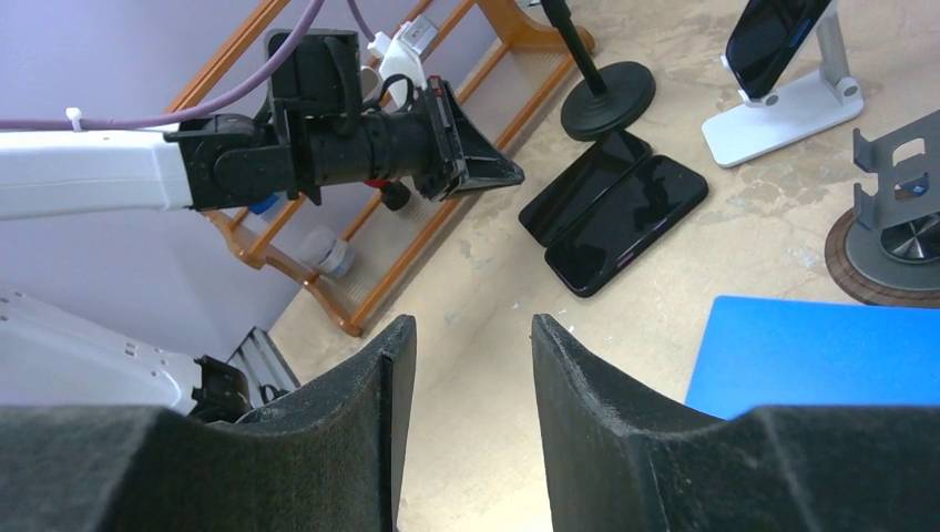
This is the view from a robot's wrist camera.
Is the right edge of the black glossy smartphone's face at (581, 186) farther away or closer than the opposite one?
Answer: closer
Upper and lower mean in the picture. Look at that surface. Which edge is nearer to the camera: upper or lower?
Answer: lower
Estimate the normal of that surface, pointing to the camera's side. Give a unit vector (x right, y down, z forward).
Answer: x=-0.60, y=-0.52, z=-0.61
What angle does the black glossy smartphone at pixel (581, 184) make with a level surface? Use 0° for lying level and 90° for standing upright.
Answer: 1 deg
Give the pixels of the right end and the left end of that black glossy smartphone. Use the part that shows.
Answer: (636, 131) and (530, 233)
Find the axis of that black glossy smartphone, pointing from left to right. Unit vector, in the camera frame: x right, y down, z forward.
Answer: x=0.71, y=-0.69, z=-0.11
